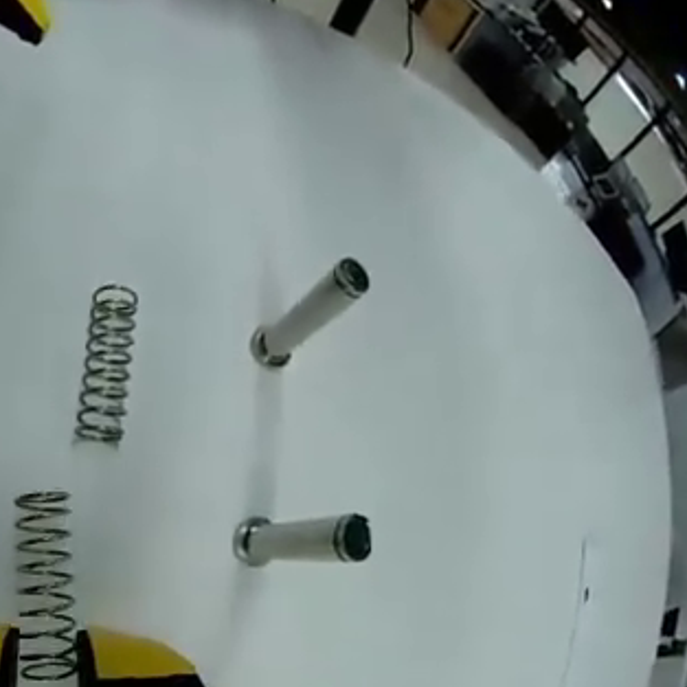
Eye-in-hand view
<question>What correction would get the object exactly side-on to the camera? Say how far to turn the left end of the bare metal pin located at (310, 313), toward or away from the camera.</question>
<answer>turn it 49° toward the camera</answer>
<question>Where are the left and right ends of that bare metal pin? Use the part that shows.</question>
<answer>(256, 359) and (364, 267)</answer>
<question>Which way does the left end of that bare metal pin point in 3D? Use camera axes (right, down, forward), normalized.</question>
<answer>[-0.59, 0.37, 0.72]</answer>
